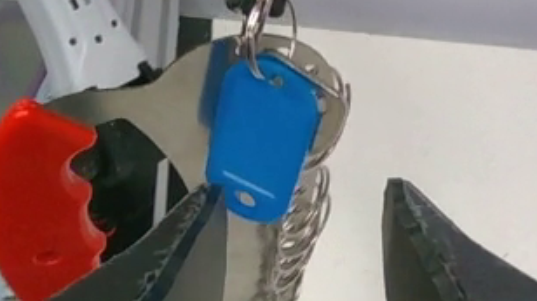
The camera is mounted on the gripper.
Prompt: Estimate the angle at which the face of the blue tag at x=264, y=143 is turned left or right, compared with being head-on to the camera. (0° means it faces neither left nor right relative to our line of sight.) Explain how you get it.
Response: Normal (right, down, forward): [-0.10, 0.32, -0.94]
Result: 6° left

